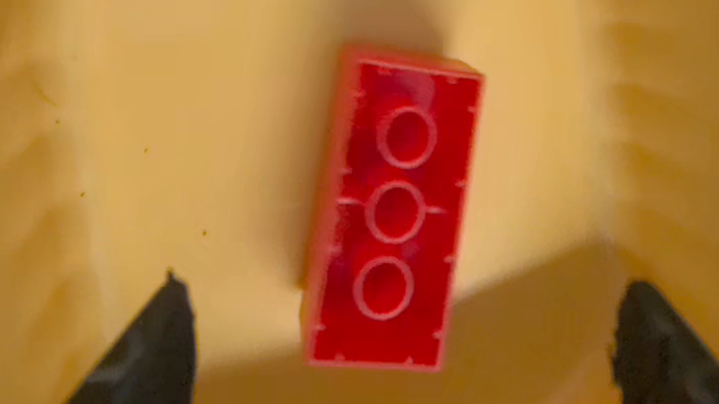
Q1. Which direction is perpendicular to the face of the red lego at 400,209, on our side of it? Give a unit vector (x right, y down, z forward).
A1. [0.17, 0.33, -0.93]

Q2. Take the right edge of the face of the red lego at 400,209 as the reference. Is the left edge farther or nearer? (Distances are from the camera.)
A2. Nearer.

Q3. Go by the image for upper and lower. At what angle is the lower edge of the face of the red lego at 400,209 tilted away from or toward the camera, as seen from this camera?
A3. Away by 20°.

